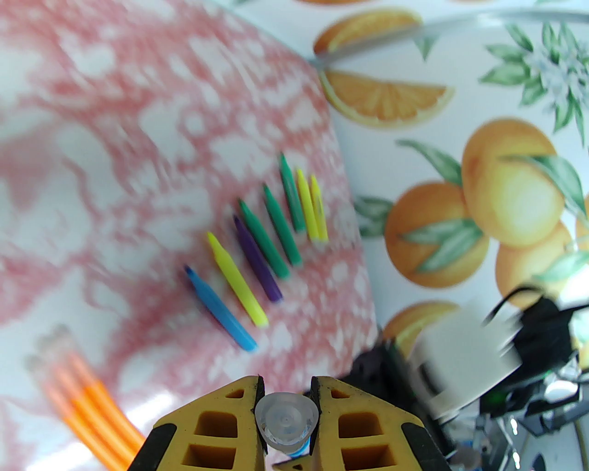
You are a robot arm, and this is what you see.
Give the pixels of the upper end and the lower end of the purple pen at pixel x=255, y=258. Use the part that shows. x=234, y=215 and x=276, y=301
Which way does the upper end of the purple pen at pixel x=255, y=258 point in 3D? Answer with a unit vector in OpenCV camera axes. (-0.38, -0.88, -0.30)
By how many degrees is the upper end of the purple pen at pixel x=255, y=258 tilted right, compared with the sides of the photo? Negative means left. -26
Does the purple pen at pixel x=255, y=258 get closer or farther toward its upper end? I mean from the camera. closer
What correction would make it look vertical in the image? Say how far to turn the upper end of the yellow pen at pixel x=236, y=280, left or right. turn it 32° right
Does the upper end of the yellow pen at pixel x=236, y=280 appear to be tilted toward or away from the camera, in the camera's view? toward the camera
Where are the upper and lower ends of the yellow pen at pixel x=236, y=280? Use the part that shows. x=207, y=233 and x=265, y=326
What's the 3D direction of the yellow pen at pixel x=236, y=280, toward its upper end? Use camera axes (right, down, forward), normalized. (-0.41, -0.83, -0.37)
